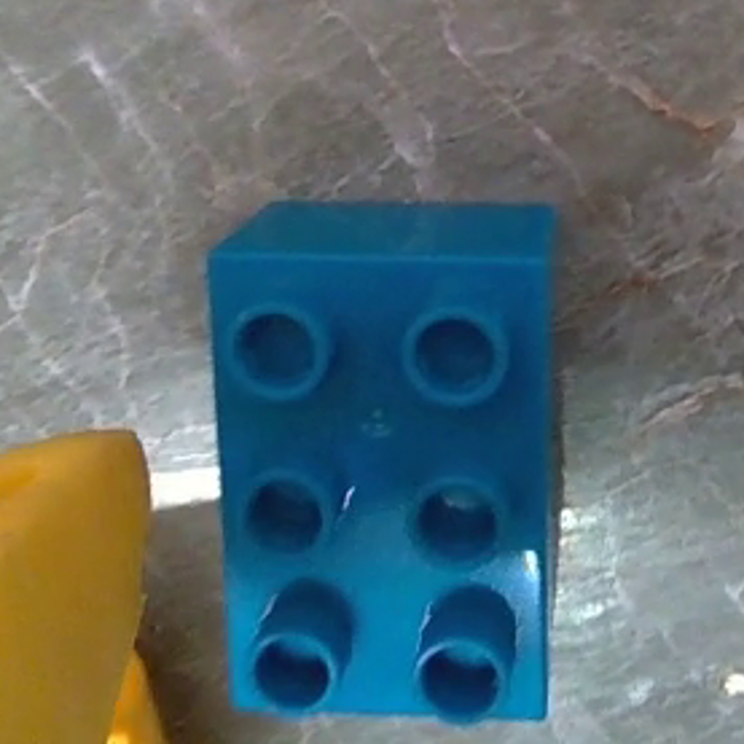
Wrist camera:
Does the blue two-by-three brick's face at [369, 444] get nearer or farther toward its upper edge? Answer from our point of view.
Nearer.
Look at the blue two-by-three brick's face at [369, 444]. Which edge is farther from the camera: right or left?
The left edge.
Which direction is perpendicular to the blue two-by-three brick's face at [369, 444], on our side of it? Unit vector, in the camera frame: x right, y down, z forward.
(-0.24, 0.39, -0.89)
